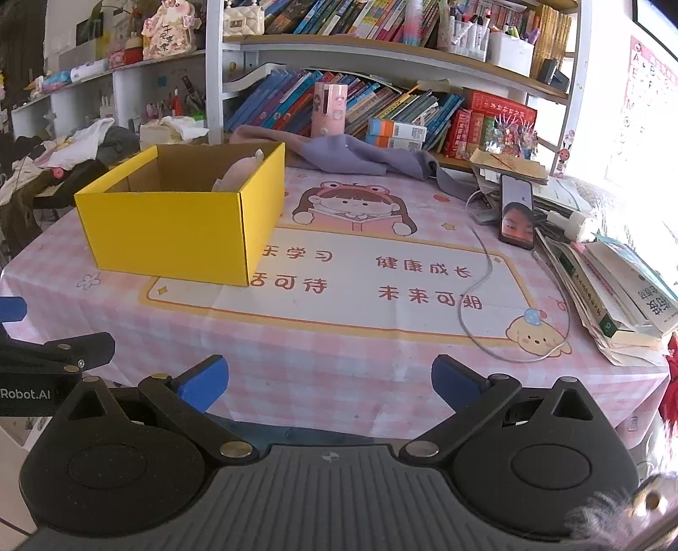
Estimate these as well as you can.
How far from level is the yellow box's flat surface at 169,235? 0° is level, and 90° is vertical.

89°

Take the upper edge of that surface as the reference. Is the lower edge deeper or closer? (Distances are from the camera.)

deeper

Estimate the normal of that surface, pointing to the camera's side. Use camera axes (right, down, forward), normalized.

x=-0.05, y=0.62, z=-0.79

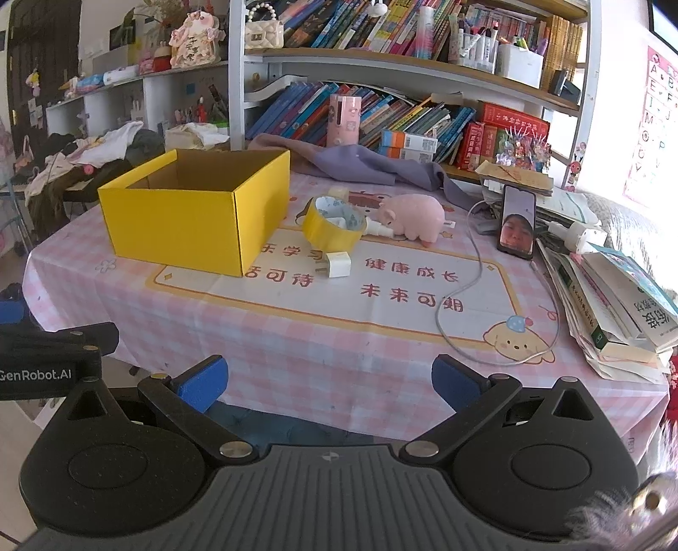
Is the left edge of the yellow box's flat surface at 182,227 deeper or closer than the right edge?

deeper

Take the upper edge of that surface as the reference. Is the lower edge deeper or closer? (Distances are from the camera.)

deeper

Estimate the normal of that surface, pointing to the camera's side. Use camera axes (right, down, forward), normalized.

x=-0.15, y=0.58, z=-0.80

